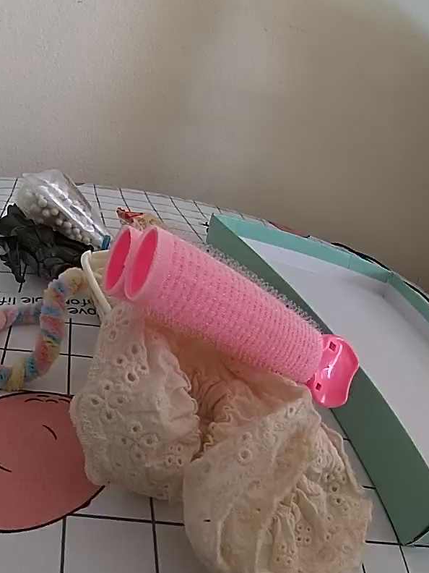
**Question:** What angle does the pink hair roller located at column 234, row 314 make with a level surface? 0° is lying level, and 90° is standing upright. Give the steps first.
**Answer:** Ends: right column 351, row 389; left column 108, row 255
Axis, left to right (right, down, forward): [0.68, 0.35, 0.64]
Up: [0.28, -0.89, -0.36]
Result: 21 degrees

